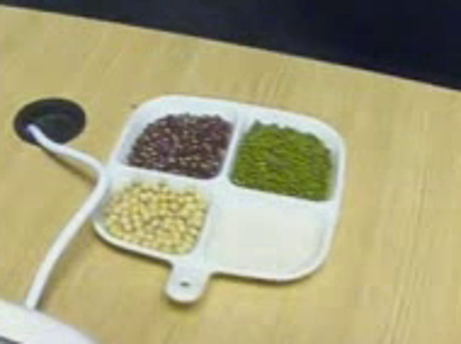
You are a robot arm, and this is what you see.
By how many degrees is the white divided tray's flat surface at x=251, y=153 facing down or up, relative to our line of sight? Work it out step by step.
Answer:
Normal (right, down, forward): [0.02, -0.69, -0.72]
Result: up by 45 degrees
